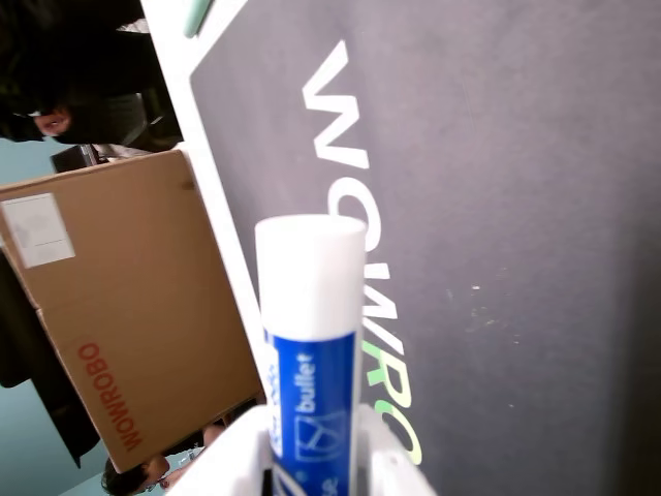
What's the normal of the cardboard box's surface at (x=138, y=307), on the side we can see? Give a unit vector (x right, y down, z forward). (0.55, 0.12, -0.83)
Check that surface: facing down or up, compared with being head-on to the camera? down
